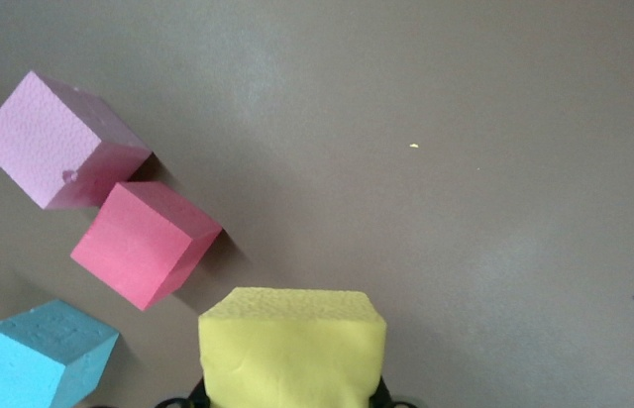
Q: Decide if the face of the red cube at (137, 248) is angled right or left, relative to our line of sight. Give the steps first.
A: Normal (right, down, forward): [-0.09, 0.04, -1.00]
Result: Left.
